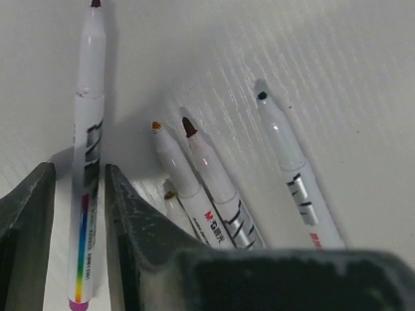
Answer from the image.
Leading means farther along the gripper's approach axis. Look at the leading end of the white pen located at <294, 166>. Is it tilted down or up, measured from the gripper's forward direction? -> up
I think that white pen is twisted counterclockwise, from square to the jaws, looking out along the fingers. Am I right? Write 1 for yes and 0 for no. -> 1
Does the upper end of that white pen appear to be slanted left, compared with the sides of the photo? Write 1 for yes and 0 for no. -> 1
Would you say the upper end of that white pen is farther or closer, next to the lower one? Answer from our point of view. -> closer
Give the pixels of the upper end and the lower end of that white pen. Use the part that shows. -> <259, 89> and <332, 250>
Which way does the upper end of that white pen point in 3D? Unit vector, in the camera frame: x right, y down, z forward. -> x=-0.40, y=-0.79, z=-0.46
